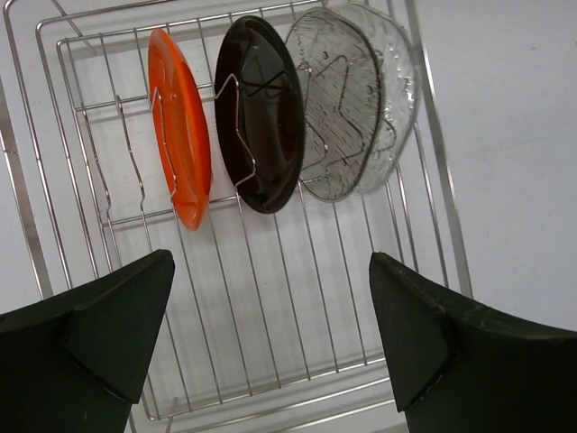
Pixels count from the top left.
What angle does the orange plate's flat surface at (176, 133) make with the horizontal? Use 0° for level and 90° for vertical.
70 degrees
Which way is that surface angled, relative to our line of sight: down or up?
down
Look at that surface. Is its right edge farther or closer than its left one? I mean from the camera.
closer
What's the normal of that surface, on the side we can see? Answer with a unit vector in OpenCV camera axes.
(-0.87, 0.22, -0.44)
